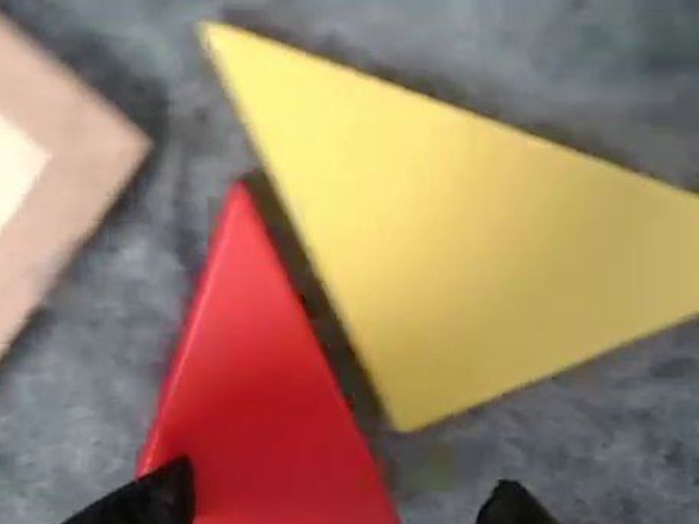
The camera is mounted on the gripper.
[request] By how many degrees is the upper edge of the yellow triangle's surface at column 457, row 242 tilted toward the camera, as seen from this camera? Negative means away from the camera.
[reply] 15
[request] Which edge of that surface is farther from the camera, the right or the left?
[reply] Right.
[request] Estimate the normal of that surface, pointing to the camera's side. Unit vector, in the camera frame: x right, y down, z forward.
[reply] [0.19, 0.26, -0.95]
